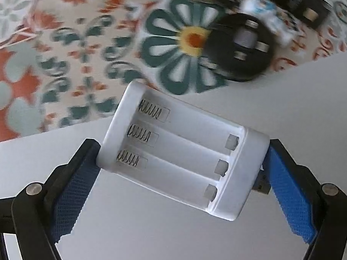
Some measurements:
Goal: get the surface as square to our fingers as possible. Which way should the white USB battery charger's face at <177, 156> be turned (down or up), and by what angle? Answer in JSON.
{"turn": "down", "degrees": 30}
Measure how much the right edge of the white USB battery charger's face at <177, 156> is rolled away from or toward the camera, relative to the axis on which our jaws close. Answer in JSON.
{"direction": "none", "degrees": 0}
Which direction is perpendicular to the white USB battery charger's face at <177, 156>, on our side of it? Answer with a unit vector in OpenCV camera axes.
x=-0.02, y=-0.04, z=-1.00
